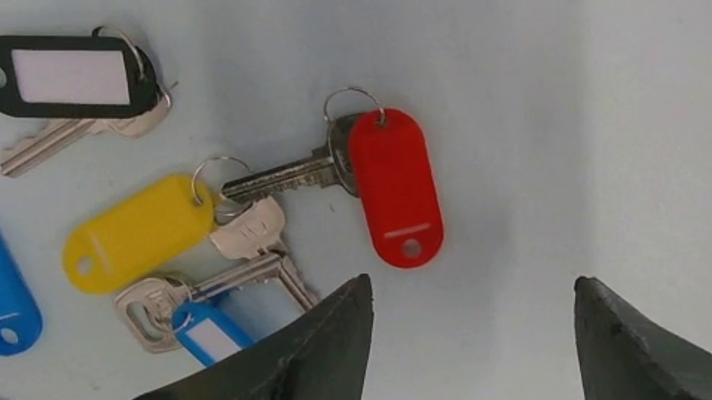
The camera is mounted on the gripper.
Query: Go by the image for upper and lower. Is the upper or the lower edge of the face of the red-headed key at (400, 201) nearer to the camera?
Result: upper
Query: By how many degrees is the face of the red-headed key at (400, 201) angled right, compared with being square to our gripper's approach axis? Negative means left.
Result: 15
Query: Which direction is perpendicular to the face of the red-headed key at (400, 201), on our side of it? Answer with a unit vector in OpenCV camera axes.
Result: [0.01, 0.23, -0.97]
